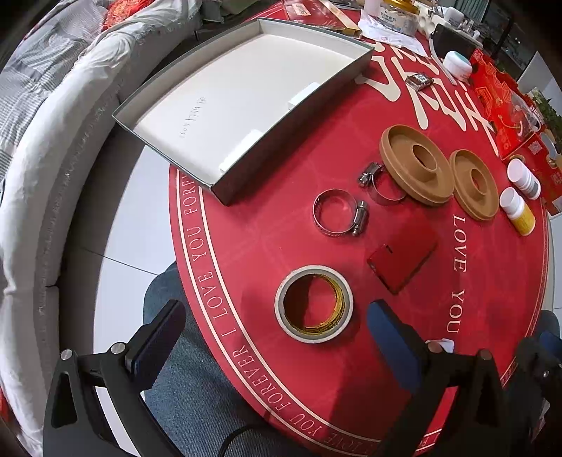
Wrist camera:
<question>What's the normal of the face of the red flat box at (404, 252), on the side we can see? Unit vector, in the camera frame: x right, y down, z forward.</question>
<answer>[-0.04, -0.28, -0.96]</answer>
